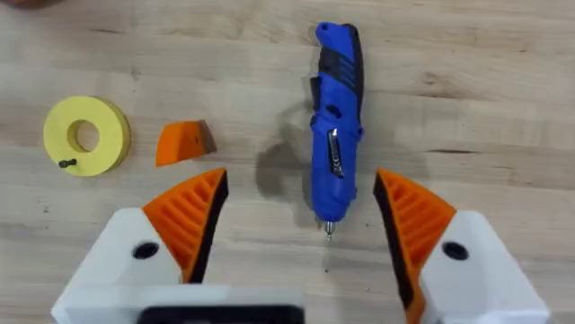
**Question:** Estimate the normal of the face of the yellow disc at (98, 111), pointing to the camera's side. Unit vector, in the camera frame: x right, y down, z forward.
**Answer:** x=-0.04, y=0.11, z=-0.99

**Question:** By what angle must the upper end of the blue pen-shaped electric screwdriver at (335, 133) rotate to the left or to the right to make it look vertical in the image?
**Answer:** turn it 3° left

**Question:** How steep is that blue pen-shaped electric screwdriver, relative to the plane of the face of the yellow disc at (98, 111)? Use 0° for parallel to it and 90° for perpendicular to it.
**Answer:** 4°

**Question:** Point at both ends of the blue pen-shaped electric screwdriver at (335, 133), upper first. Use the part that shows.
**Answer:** (341, 22) and (328, 238)

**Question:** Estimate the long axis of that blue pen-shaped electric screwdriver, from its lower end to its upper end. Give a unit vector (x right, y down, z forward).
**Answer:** x=0.06, y=-1.00, z=-0.05

